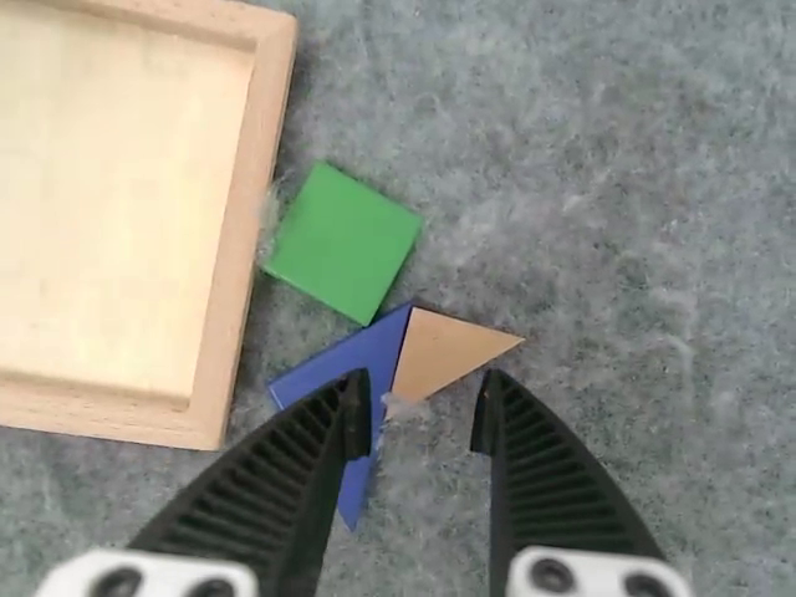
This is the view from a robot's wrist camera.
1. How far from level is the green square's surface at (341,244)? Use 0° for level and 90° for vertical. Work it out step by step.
Normal (right, down, forward): (0.11, 0.00, -0.99)
Up: (0.12, -0.02, -0.99)
Result: 1°
